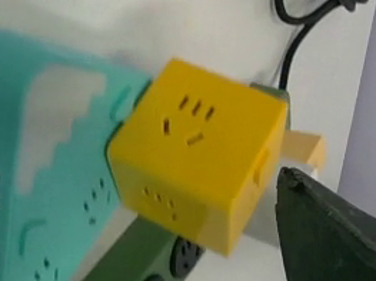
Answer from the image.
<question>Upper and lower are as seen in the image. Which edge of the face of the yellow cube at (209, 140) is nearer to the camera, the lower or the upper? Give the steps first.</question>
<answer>Normal (right, down, forward): [-0.01, -0.53, -0.85]
Result: the lower edge</answer>
